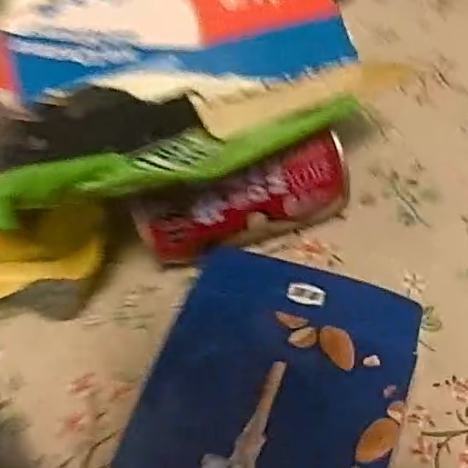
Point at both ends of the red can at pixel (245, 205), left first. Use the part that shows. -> (141, 242) and (350, 172)
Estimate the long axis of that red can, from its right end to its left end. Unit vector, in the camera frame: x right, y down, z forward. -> (-0.94, 0.33, -0.06)
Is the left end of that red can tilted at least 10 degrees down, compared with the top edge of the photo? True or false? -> true
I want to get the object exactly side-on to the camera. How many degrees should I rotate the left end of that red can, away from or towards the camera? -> turn it away from the camera by 6 degrees
